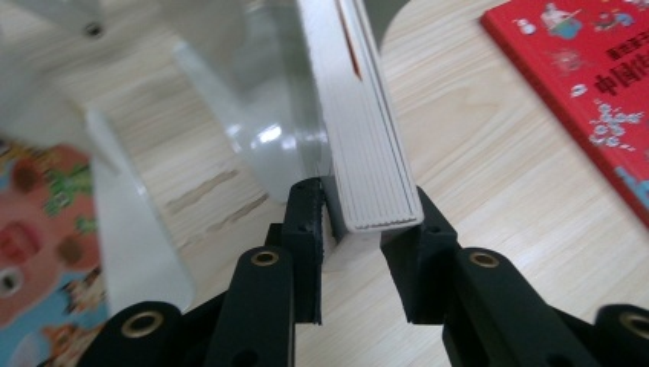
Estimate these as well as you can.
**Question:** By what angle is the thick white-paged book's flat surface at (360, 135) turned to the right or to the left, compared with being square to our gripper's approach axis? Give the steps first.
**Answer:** Normal (right, down, forward): x=0.03, y=-0.36, z=-0.93
Fingers: x=0.00, y=-0.30, z=0.95
Result: 2 deg right

